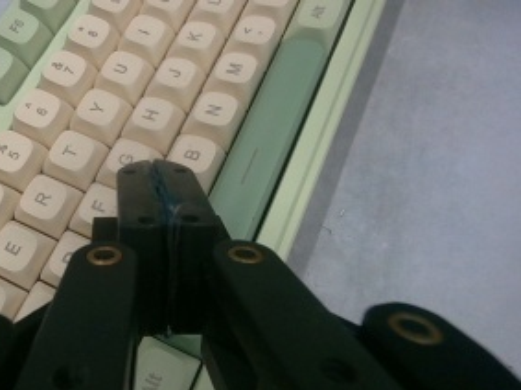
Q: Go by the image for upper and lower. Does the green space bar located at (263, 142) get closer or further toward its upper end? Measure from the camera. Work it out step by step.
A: Ends: upper (308, 38); lower (224, 234)
Axis, lower to upper (right, down, forward): (0.32, -0.83, 0.46)
Result: further
